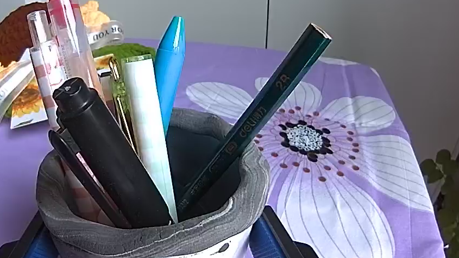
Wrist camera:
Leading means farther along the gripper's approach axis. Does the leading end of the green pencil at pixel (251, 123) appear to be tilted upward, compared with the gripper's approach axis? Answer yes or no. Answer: no
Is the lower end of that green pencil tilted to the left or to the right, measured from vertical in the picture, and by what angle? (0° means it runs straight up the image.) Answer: to the left by 38 deg
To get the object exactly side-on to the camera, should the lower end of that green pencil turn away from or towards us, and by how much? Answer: turn it towards us by 27 deg
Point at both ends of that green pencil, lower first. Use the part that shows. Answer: (175, 215) and (321, 29)
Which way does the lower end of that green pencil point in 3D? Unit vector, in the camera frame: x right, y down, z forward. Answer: x=-0.54, y=0.71, z=0.45
